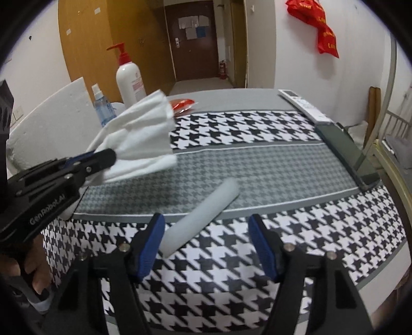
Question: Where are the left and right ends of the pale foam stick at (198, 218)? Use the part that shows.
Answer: (158, 252) and (237, 181)

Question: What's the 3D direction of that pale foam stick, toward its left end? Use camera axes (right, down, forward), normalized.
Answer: x=-0.71, y=0.56, z=-0.43

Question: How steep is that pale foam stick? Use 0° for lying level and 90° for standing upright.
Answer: 1°

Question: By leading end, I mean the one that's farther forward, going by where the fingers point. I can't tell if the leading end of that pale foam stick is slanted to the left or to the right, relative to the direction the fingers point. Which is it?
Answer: to the right

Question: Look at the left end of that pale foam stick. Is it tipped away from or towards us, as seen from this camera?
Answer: towards us

